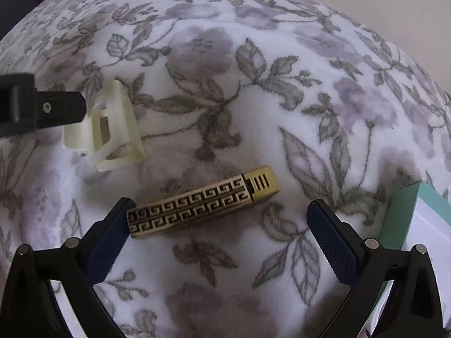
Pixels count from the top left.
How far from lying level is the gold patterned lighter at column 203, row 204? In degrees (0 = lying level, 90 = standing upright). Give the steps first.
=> Ends: right column 276, row 177; left column 128, row 226
Axis, left to right (right, down, forward): [0.94, -0.33, 0.11]
Up: [0.00, -0.30, -0.95]
Result: 0 degrees.
